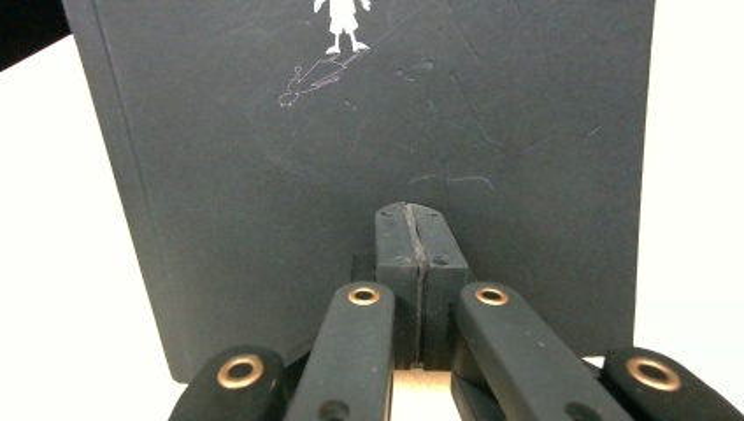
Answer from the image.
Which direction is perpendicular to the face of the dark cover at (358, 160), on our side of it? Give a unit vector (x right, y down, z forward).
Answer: x=-0.05, y=0.22, z=-0.97
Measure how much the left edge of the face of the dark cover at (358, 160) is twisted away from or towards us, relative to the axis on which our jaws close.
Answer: 3° away
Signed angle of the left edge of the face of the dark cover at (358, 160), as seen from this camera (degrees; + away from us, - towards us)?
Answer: 5
